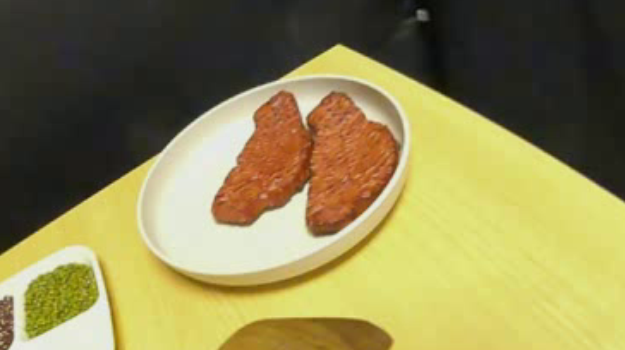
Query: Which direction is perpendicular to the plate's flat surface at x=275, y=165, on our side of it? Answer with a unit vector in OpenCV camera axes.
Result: x=-0.42, y=-0.62, z=-0.66
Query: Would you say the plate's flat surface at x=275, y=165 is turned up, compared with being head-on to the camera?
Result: yes
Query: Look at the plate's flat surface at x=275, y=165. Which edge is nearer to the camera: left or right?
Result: right
